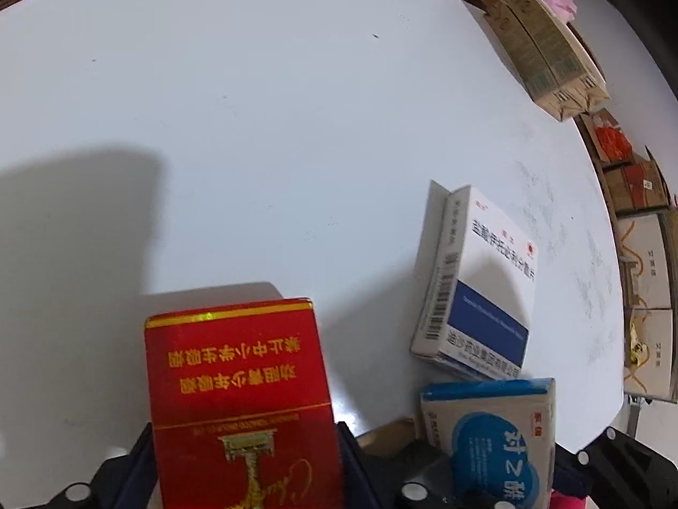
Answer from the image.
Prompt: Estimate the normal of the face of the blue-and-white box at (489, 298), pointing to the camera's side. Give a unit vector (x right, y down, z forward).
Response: (0.37, -0.21, -0.91)

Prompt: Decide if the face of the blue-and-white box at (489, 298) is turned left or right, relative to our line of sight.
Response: Right

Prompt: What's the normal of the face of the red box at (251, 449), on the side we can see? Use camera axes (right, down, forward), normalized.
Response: (0.33, -0.49, -0.81)

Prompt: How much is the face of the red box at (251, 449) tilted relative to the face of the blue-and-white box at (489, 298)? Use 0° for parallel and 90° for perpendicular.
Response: 17 degrees

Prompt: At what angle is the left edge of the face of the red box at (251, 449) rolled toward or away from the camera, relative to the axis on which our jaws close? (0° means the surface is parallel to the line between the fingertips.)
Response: Toward the camera by 3 degrees

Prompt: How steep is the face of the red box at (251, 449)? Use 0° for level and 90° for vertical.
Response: 18 degrees

